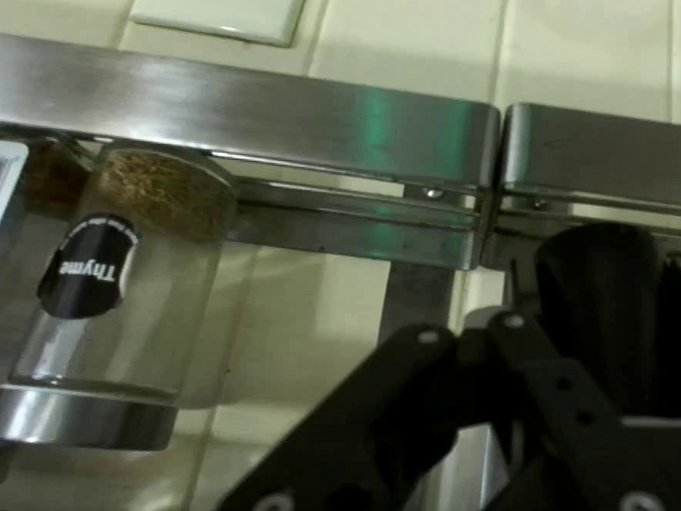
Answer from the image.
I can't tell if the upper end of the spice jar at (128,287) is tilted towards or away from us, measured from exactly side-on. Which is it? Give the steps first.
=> Ends: upper (173,146); lower (79,445)
Axis, lower to upper (right, down, forward): [0.16, -0.94, 0.30]
Result: Away from us
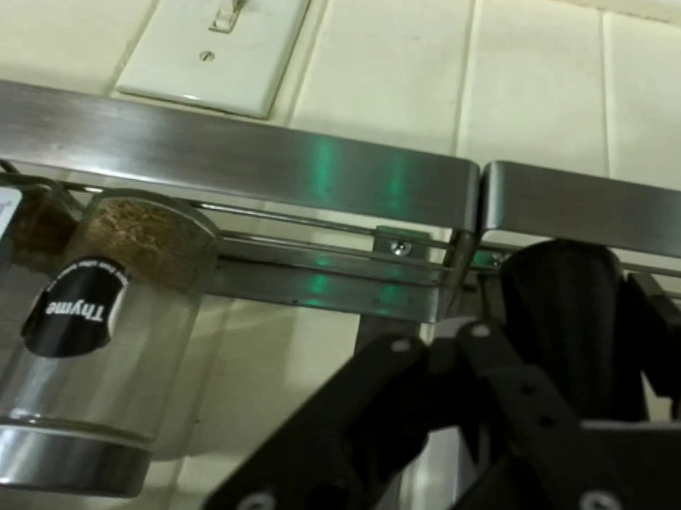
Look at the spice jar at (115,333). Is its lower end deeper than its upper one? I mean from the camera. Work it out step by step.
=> Ends: lower (54,492); upper (167,197)
Axis, upper to lower (right, down, forward): [-0.14, 0.87, -0.48]
Result: No
